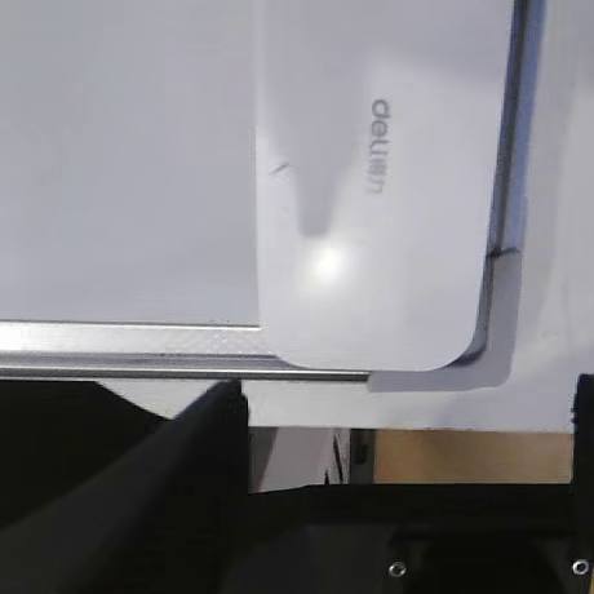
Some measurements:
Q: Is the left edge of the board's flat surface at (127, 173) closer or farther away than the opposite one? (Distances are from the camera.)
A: farther away
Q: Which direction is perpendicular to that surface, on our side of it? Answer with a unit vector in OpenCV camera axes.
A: (-0.12, 0.28, -0.95)
